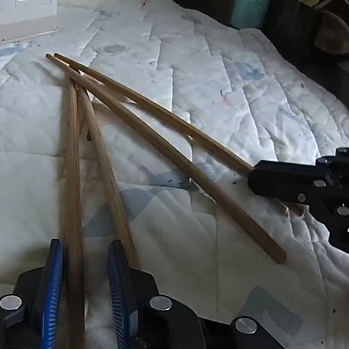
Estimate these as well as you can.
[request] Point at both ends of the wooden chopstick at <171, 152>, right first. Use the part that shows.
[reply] <284, 262> and <47, 54>
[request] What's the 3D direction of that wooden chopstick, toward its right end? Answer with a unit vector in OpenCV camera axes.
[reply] (0.71, 0.65, -0.27)
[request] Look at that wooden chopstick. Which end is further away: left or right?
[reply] the left end
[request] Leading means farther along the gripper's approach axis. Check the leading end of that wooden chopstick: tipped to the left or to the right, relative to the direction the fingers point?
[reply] to the left
